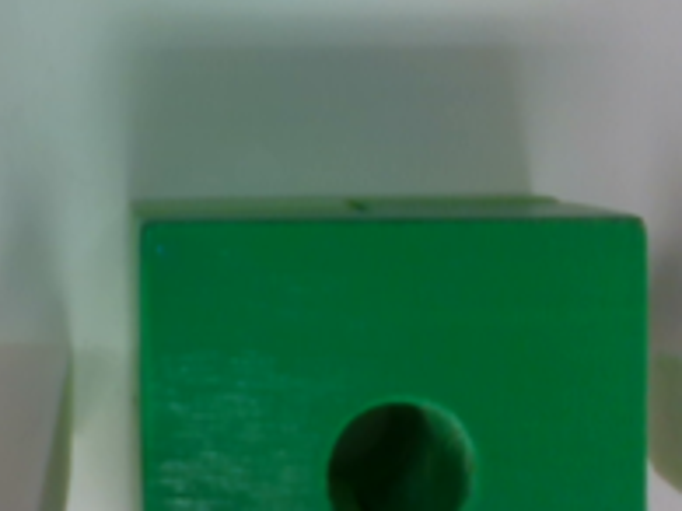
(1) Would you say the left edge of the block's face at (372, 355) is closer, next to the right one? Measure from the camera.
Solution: Yes.
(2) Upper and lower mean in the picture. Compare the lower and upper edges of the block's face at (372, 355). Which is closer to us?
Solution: The upper edge.
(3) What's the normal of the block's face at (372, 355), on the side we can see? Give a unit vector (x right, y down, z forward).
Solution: x=0.24, y=0.18, z=-0.96
